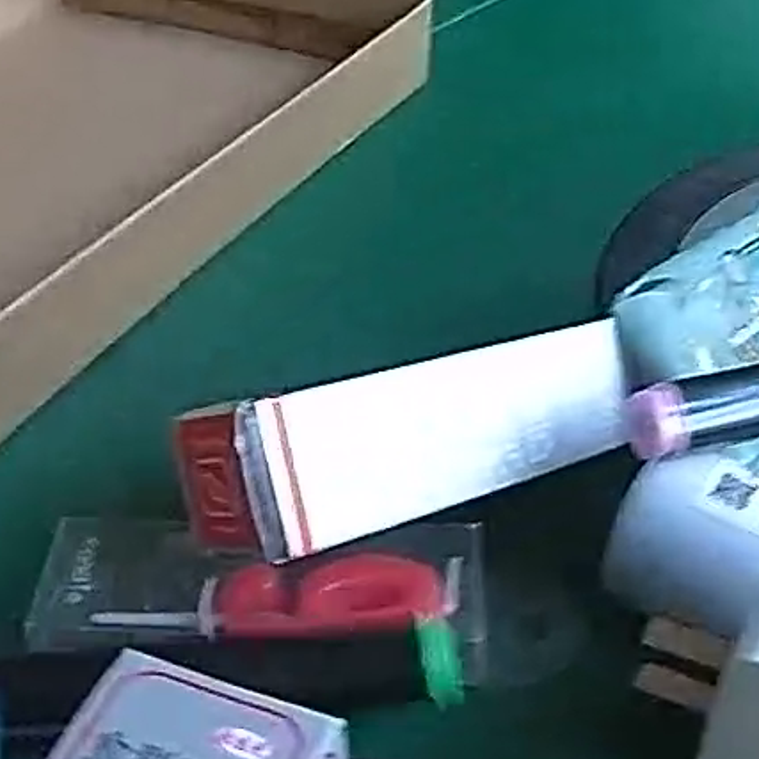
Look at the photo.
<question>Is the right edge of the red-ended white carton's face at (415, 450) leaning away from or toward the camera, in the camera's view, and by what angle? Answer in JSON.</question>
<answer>{"direction": "away", "degrees": 37}</answer>
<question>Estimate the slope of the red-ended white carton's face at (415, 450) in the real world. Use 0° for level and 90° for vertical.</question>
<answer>59°</answer>
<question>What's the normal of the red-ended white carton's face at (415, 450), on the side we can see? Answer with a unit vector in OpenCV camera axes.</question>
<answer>[0.58, -0.05, -0.81]</answer>
